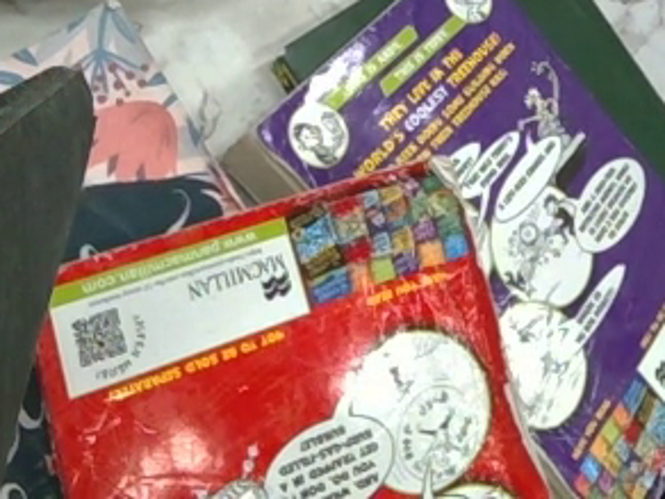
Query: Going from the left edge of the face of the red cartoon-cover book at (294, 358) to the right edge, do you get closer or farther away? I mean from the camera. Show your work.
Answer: Normal (right, down, forward): x=0.32, y=-0.05, z=-0.95
Result: farther away
